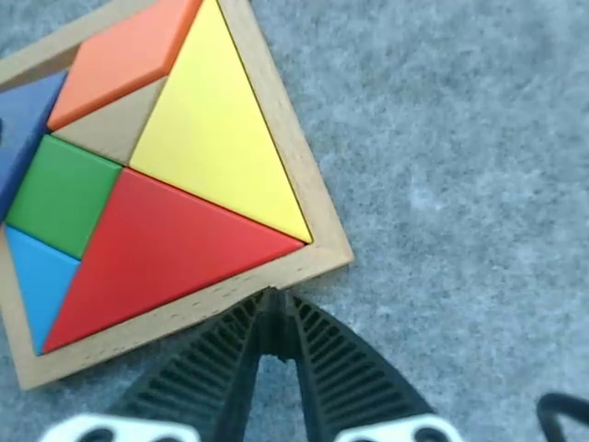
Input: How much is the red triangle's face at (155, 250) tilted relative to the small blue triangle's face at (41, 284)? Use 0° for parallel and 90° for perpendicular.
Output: 2 degrees.
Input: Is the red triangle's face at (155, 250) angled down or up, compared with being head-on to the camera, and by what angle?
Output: 1 degree up.
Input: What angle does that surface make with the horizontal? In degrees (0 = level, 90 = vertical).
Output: 3 degrees.
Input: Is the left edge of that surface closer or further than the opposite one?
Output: Further.
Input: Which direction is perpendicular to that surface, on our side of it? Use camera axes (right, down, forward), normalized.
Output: x=-0.17, y=-0.08, z=-0.98
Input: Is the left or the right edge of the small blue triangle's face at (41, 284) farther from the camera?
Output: The left edge.
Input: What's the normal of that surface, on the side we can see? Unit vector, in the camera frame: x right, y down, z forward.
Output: x=-0.17, y=-0.11, z=-0.98
